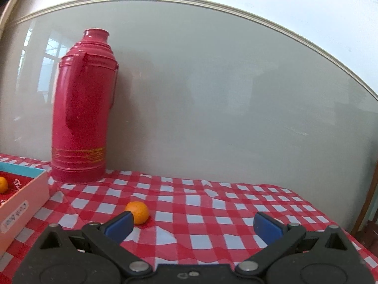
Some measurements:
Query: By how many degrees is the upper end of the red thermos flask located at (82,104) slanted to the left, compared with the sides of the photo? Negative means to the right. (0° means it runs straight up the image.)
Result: -6
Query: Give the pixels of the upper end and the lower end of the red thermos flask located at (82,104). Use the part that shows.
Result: (97,28) and (81,183)
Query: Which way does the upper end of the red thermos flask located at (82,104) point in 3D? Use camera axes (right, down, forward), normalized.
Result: (0.17, -0.96, -0.20)
